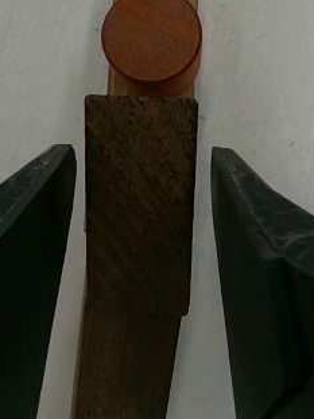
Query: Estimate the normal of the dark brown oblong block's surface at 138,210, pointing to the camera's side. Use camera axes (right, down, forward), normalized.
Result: x=-0.07, y=0.42, z=-0.90
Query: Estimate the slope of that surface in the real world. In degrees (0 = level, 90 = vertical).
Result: 23 degrees
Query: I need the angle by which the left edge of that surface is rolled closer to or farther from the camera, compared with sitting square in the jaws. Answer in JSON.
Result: {"direction": "farther", "degrees": 3}
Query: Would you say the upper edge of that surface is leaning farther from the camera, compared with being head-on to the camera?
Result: no
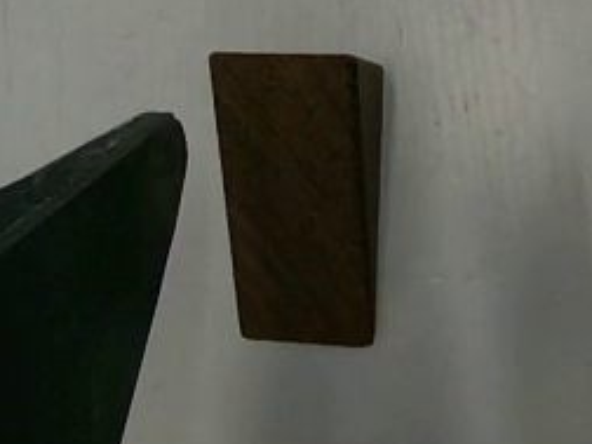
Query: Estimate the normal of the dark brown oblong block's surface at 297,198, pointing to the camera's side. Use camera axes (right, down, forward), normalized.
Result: x=-0.28, y=0.46, z=-0.84
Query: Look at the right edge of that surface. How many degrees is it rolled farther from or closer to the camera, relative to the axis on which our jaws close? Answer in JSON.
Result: {"direction": "closer", "degrees": 8}
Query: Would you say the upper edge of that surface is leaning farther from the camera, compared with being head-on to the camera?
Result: no
